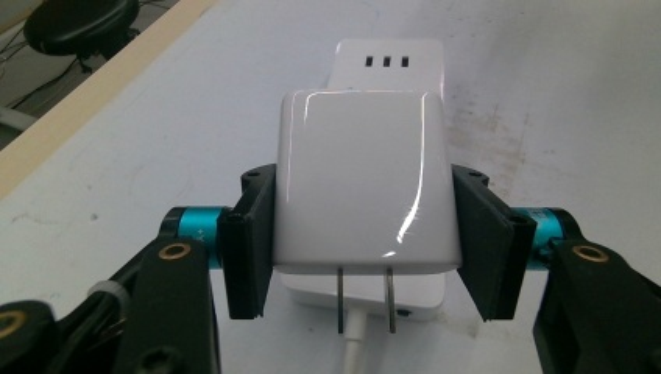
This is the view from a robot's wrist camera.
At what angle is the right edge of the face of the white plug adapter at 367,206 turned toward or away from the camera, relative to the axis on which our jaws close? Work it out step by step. Normal (right, down, forward): [-0.11, -0.21, -0.97]
Line between the fingertips: [1.00, 0.00, 0.00]
Result: 6 deg toward the camera
